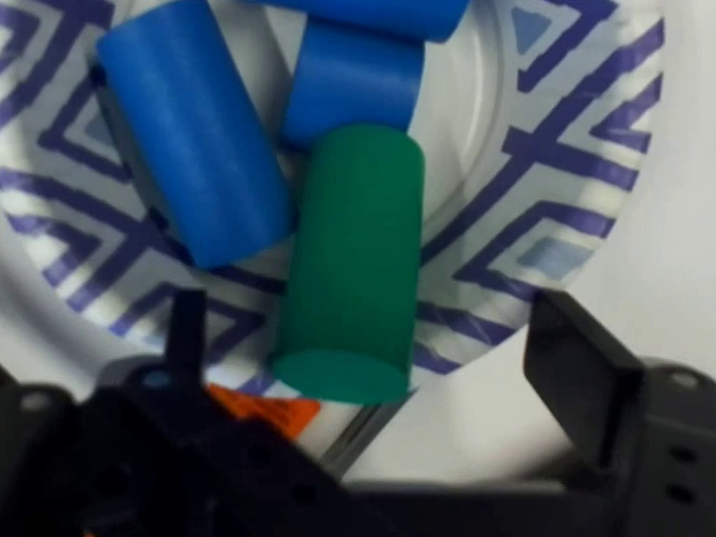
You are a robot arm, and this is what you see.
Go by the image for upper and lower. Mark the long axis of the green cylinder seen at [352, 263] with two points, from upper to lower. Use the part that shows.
[367, 124] and [338, 403]
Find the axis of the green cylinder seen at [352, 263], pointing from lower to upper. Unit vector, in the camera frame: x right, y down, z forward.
x=0.09, y=-0.95, z=0.30
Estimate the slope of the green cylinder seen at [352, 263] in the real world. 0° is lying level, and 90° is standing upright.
27°
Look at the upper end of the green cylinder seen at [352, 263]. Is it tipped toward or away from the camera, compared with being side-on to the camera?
Away from the camera
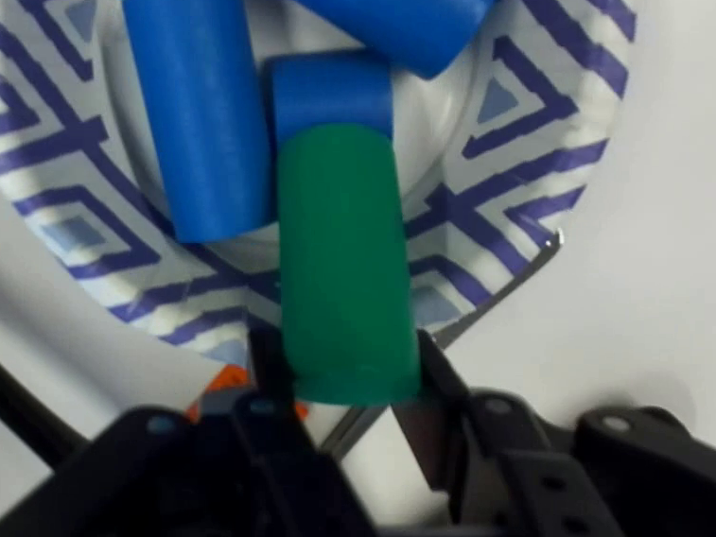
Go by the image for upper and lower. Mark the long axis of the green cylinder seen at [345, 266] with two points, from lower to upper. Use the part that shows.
[354, 407] and [335, 123]
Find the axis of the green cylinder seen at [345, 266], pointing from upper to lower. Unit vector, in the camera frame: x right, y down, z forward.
x=0.07, y=0.89, z=-0.45
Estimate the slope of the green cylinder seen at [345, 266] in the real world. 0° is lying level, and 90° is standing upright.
34°
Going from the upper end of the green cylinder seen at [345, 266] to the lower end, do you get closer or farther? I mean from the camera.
Closer
